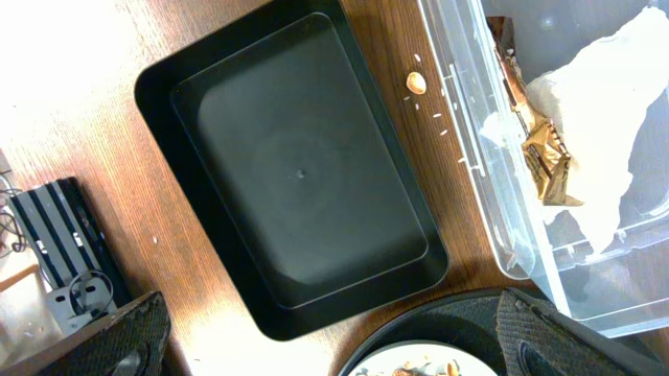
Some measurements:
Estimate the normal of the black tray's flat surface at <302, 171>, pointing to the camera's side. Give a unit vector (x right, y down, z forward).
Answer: (-0.05, 0.20, -0.98)
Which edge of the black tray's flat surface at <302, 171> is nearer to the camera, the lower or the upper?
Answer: The upper edge.
